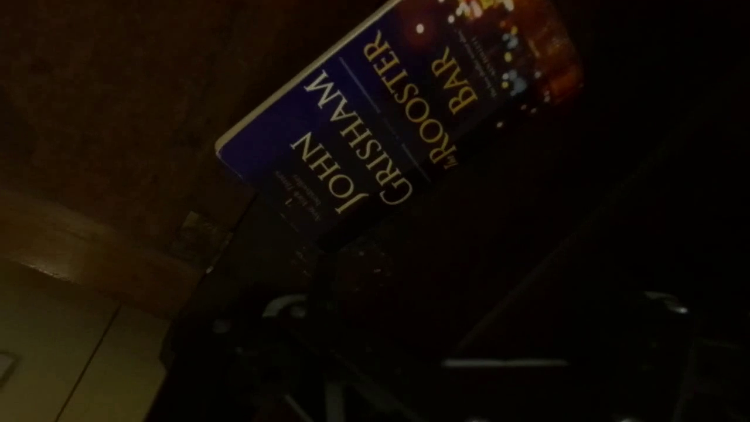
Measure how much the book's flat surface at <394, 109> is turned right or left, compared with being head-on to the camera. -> Right by 9 degrees
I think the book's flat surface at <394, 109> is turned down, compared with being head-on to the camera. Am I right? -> Yes
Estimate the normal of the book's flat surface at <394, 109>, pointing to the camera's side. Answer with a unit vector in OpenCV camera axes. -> (0.11, 0.49, -0.86)
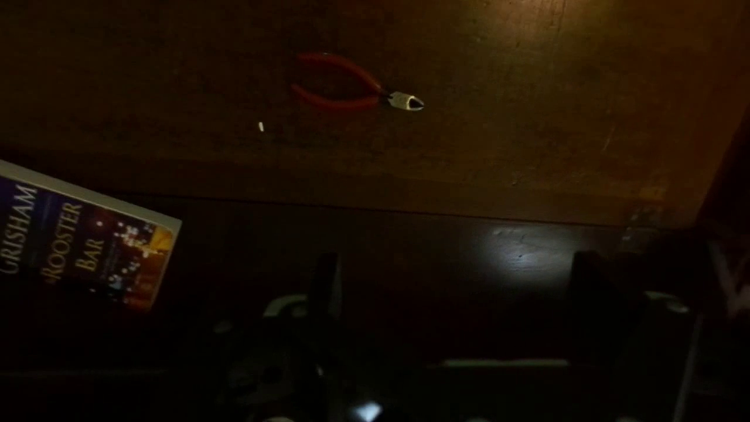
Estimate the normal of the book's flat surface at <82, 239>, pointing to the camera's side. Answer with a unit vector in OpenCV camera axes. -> (0.18, 0.38, -0.91)
